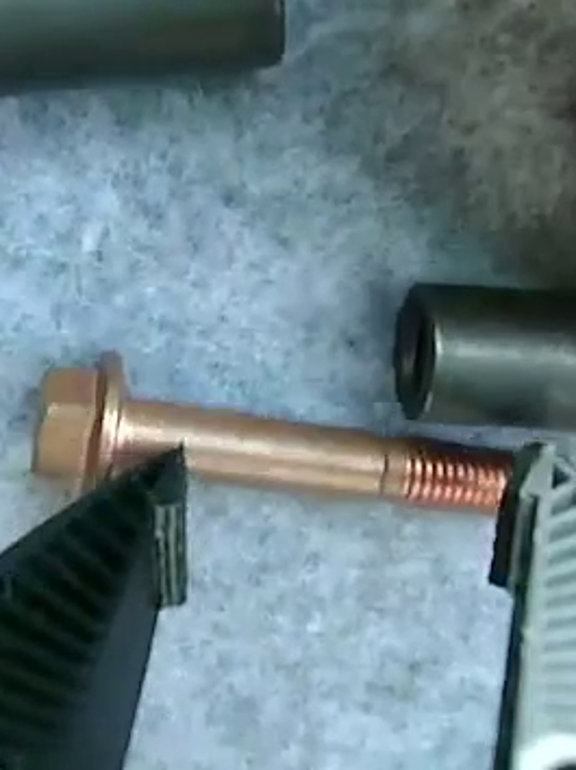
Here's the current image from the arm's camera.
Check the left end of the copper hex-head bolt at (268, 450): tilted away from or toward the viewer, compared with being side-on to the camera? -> Toward.
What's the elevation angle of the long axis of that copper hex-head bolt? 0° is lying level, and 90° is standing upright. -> 1°.
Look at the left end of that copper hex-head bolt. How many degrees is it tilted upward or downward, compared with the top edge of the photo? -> 9° up.
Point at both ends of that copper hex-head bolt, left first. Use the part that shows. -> (36, 413) and (508, 490)
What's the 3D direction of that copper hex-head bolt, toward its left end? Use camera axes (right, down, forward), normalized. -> [-0.97, -0.16, -0.17]
